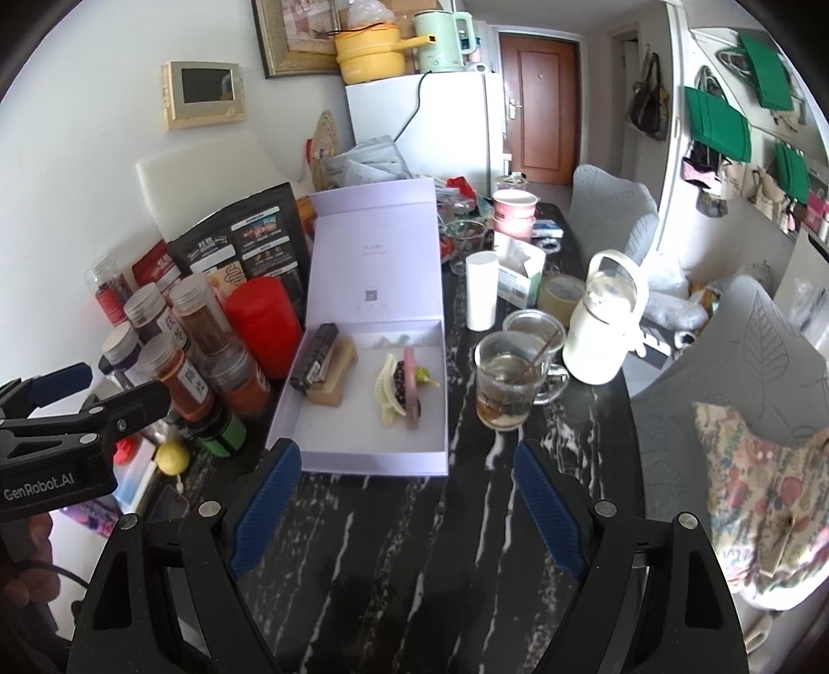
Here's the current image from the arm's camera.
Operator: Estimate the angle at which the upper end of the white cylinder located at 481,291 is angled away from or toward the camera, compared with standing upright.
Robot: 3 degrees away from the camera
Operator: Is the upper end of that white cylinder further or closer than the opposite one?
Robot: closer
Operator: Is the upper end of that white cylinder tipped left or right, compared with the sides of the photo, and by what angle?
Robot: 2 degrees right
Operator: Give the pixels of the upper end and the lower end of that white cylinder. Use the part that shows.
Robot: 483,250 and 479,331
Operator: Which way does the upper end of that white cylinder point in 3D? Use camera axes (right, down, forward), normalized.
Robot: [-0.08, -0.76, -0.64]
